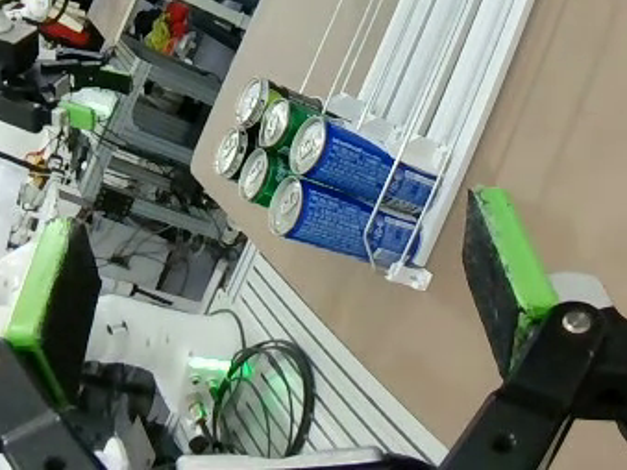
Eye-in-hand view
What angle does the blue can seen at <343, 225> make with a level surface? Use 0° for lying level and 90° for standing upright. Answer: 86°
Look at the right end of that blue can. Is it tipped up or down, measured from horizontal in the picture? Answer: down
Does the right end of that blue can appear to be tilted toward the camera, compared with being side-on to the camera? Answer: no
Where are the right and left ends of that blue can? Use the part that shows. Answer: <416, 249> and <270, 200>
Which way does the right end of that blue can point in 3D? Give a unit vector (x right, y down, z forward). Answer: x=0.85, y=0.28, z=0.45
